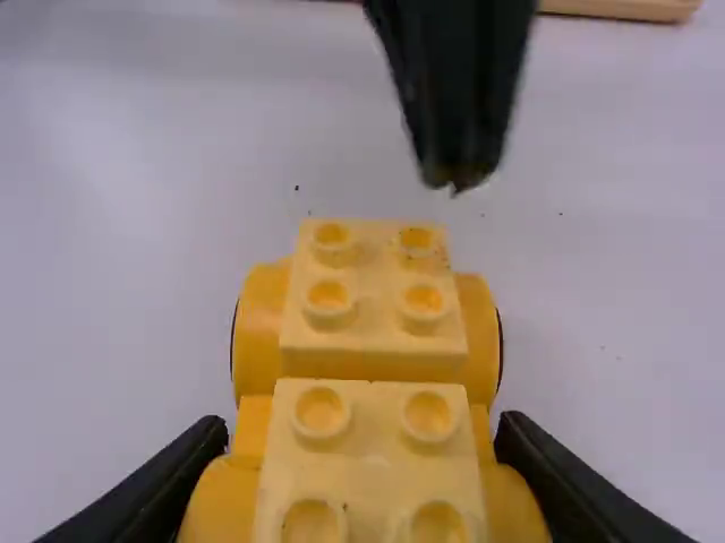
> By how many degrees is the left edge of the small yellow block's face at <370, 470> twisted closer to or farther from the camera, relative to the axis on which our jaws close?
3 degrees closer to the camera
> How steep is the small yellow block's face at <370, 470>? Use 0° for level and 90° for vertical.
3 degrees
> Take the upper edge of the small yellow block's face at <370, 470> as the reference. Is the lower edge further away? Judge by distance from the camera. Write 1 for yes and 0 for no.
0
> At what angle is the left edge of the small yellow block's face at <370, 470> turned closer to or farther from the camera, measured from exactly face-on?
3 degrees closer to the camera
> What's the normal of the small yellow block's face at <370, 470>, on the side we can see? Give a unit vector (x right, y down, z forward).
x=0.03, y=-0.71, z=-0.70
